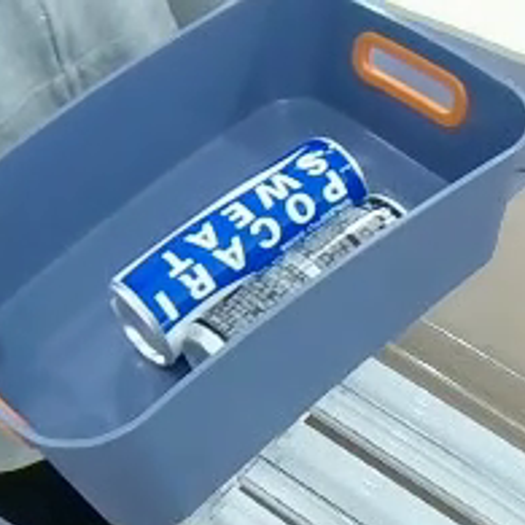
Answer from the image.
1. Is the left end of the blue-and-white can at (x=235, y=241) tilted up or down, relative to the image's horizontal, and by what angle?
down by 37°
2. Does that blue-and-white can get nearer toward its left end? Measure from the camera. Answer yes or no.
yes
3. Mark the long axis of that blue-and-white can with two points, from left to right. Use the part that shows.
(x=121, y=331) and (x=353, y=158)
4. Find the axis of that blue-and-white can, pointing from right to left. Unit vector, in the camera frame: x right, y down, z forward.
(-0.74, 0.56, -0.38)
